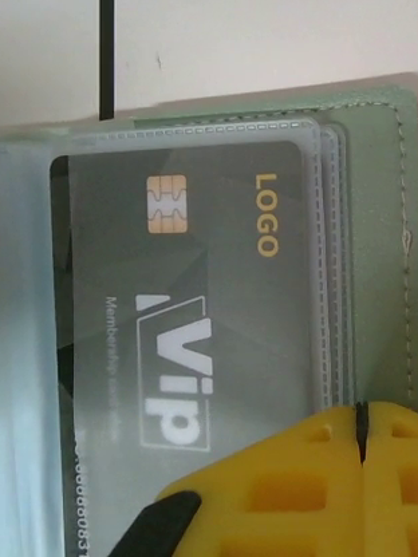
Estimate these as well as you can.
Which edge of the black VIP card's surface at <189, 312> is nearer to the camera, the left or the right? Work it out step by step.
Normal (right, down, forward): [-0.47, 0.11, -0.88]
Result: right

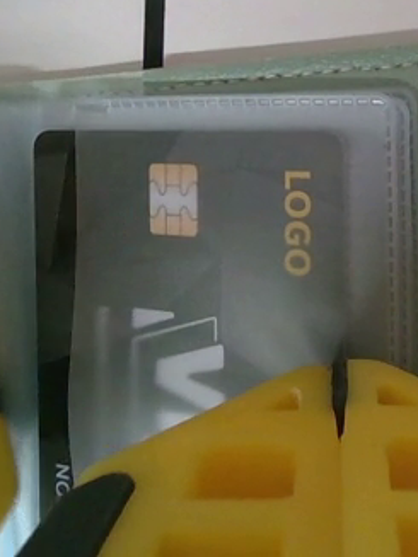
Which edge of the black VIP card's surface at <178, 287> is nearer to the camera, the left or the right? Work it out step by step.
Normal (right, down, forward): [-0.48, 0.19, -0.85]
Result: right

